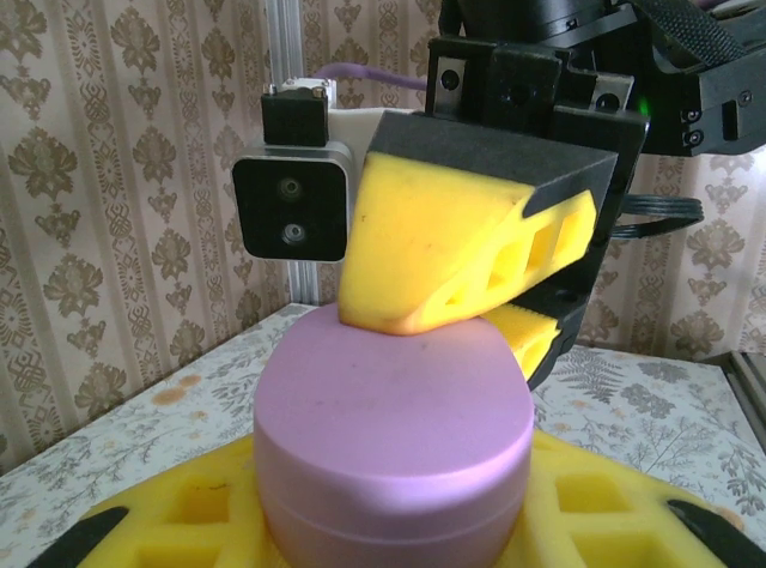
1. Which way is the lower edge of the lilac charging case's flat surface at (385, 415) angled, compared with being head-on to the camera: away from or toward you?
Toward
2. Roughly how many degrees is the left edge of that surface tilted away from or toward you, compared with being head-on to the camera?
Toward by 1°
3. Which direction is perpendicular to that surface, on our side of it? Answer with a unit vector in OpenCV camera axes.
x=0.01, y=-0.92, z=-0.40
